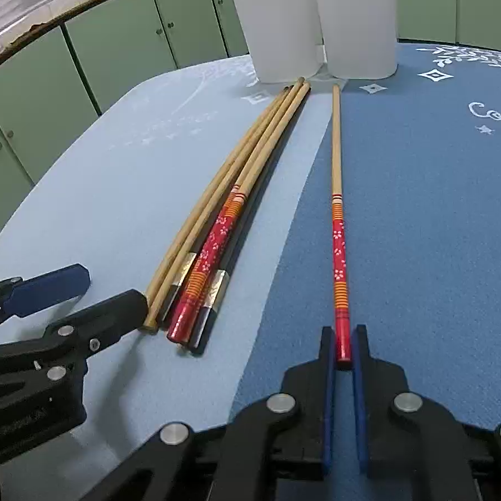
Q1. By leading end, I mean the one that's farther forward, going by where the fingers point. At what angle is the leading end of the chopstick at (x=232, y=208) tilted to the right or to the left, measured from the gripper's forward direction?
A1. 11° to the right

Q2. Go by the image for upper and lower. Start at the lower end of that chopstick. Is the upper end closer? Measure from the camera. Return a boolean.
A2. false

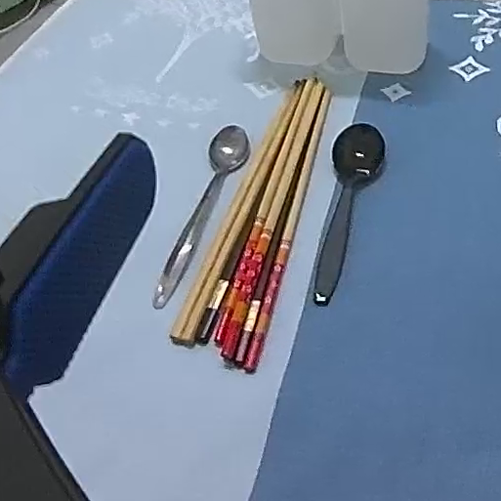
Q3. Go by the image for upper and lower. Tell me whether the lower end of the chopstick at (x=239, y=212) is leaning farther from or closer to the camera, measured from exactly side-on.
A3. closer to the camera

